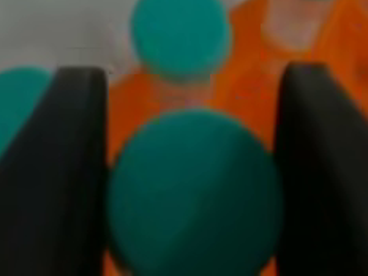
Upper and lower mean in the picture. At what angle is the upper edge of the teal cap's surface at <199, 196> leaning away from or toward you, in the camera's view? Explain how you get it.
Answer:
Normal (right, down, forward): [0.01, -0.23, -0.97]
Result: 10 degrees away from me
